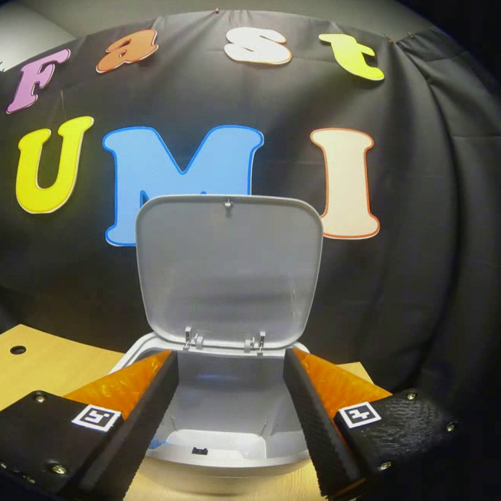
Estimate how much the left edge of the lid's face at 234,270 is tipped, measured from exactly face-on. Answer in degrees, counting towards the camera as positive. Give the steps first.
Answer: Normal (right, down, forward): (0.08, 0.35, -0.93)
Result: 1
